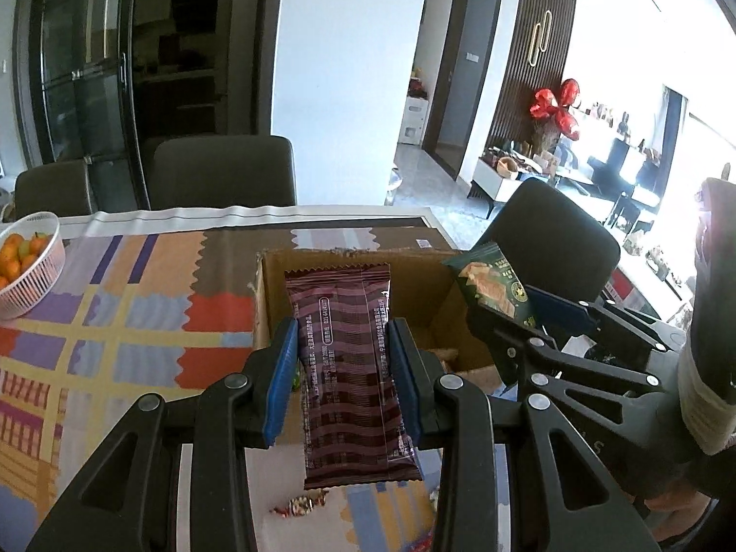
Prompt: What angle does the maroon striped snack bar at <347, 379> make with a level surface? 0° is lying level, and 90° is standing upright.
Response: 19°

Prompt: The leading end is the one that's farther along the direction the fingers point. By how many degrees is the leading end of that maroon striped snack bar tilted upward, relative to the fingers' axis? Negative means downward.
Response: 43

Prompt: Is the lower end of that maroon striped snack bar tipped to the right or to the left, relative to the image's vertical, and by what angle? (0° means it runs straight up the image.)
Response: 7° right

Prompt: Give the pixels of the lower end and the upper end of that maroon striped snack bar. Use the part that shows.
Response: <361, 489> and <334, 266>

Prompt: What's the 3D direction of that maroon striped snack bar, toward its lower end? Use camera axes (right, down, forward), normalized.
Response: x=0.15, y=0.89, z=-0.44

